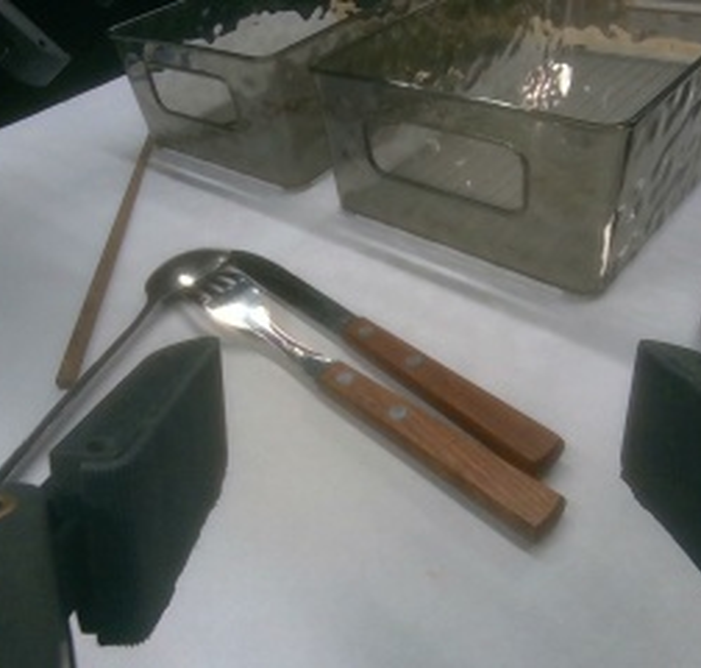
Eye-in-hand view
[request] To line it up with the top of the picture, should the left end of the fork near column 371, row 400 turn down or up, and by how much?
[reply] turn it 35° down
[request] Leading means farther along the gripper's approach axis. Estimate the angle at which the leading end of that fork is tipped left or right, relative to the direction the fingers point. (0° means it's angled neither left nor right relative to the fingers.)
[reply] 43° left
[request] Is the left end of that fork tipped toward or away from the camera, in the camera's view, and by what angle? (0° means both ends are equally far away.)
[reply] 40° away
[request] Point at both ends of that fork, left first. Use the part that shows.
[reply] column 198, row 279 and column 552, row 525
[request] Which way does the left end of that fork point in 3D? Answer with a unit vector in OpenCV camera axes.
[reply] x=-0.65, y=-0.40, z=0.64
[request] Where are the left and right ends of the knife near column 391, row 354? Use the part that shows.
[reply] column 232, row 250 and column 555, row 461
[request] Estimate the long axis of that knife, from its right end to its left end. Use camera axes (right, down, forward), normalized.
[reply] x=-0.63, y=-0.42, z=0.65
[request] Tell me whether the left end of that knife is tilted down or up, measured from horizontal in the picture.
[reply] up
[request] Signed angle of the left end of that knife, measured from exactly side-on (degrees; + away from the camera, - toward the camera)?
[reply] 41
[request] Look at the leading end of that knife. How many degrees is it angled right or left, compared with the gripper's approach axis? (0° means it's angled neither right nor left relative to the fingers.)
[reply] 41° left
